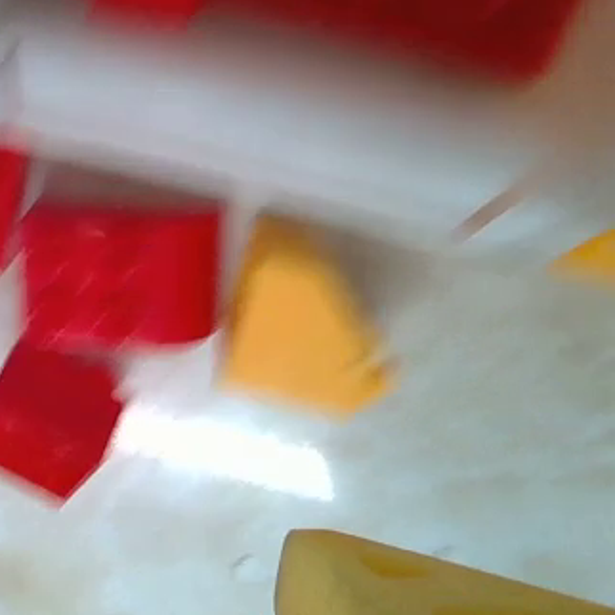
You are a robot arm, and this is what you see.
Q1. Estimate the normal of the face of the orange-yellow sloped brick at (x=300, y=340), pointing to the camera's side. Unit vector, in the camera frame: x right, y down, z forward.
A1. x=0.08, y=0.37, z=-0.93

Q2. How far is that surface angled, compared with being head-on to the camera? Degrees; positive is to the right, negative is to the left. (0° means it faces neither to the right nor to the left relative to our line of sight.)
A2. 4

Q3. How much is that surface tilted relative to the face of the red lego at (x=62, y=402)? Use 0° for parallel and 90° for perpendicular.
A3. 59°

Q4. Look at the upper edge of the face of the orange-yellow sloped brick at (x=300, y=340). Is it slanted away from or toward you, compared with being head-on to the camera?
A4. Toward

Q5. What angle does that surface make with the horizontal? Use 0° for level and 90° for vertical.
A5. 1°

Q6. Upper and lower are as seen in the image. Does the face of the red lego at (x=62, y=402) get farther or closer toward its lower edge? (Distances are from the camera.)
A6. Closer

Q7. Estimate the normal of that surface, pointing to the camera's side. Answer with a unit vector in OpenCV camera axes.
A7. x=0.46, y=-0.51, z=-0.73

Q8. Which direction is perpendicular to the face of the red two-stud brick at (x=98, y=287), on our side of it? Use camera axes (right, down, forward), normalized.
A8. x=0.14, y=0.31, z=-0.94

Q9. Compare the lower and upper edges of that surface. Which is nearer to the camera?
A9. Upper

